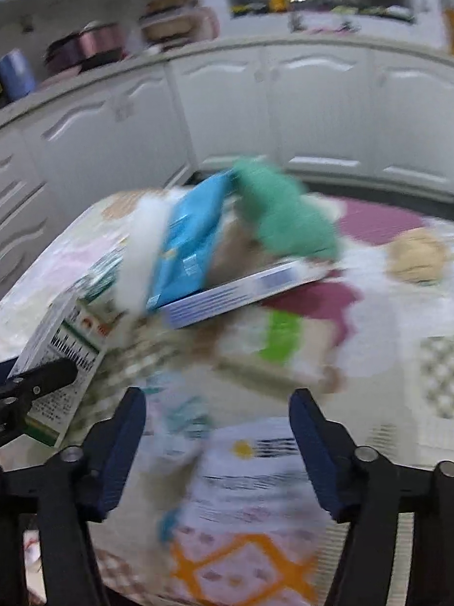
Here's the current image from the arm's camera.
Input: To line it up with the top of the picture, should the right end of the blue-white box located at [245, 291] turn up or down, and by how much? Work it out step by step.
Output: Ends: right [329, 262]; left [161, 322]
Result: turn it down by 20°
